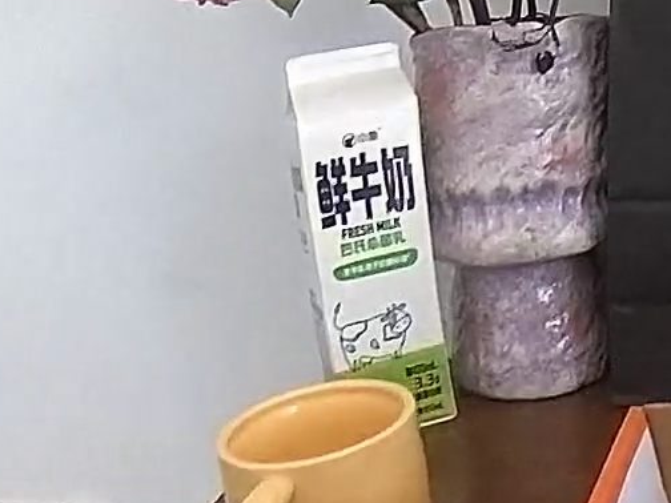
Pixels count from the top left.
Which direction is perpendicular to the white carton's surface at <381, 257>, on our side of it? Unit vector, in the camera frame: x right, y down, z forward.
(0.16, 0.15, -0.98)
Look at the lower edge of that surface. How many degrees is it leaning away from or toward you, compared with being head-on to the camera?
9 degrees away
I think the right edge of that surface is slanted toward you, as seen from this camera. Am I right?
No
